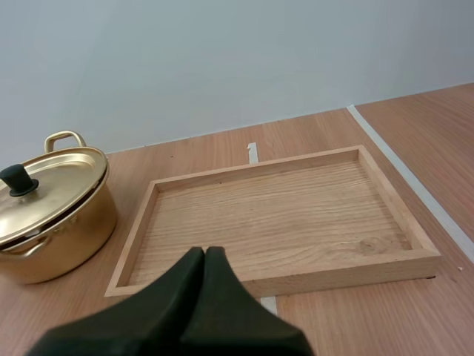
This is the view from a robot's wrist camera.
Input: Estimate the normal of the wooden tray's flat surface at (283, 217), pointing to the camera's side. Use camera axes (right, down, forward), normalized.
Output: [-0.21, -0.79, -0.58]
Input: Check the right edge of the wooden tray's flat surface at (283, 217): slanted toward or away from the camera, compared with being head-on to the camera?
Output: Toward.
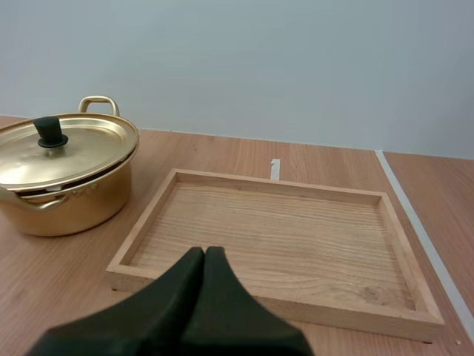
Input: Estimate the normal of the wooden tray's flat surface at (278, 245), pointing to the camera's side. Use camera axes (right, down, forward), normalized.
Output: [0.02, -0.82, -0.57]
